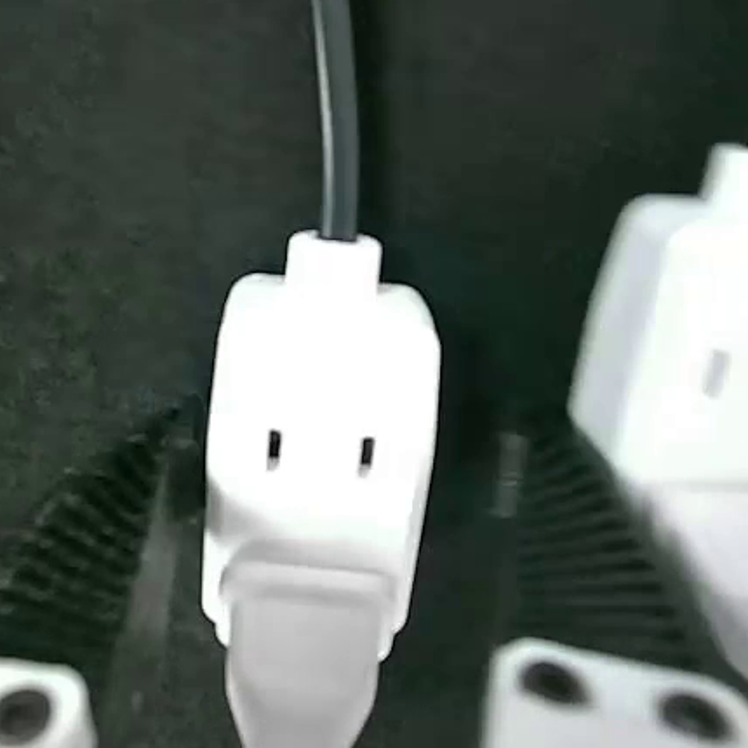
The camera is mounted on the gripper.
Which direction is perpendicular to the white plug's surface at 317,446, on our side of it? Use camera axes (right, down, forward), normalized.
[0.01, 0.31, -0.95]
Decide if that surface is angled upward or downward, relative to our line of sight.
Down.
